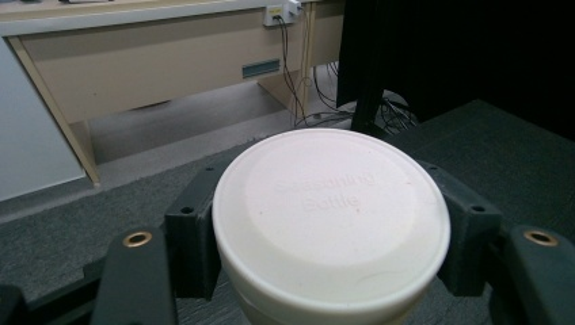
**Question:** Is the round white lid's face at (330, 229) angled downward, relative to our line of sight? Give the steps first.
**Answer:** Normal (right, down, forward): x=0.00, y=-0.74, z=-0.67
Result: Nope.

